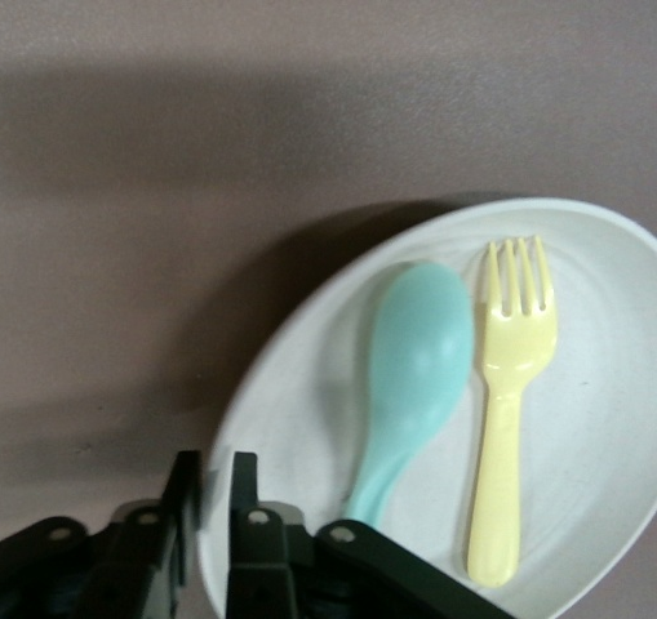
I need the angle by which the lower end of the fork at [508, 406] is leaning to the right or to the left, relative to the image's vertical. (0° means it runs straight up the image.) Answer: Left by 7°
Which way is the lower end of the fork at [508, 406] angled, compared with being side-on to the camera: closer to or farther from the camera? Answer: Farther
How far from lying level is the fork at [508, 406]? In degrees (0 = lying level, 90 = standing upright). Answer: 2°
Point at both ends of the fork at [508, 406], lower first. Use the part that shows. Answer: [486, 586] and [528, 236]
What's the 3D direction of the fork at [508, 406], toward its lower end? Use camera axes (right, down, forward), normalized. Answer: (0.04, 0.92, 0.40)
